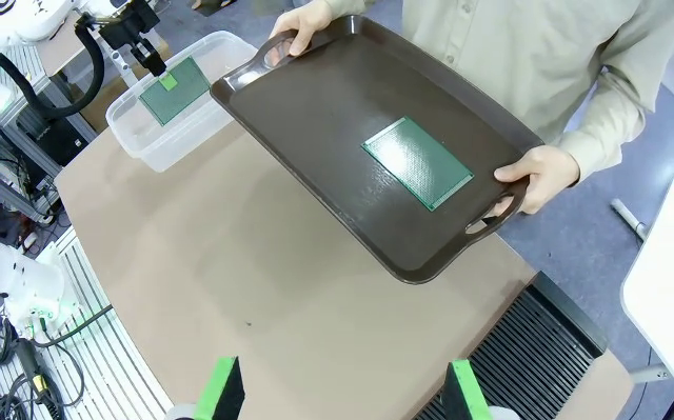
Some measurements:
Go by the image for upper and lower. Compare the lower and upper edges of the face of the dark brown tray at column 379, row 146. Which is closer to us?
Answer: Lower
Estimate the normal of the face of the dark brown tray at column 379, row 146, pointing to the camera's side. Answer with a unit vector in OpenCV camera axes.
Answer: x=-0.01, y=-0.47, z=-0.88
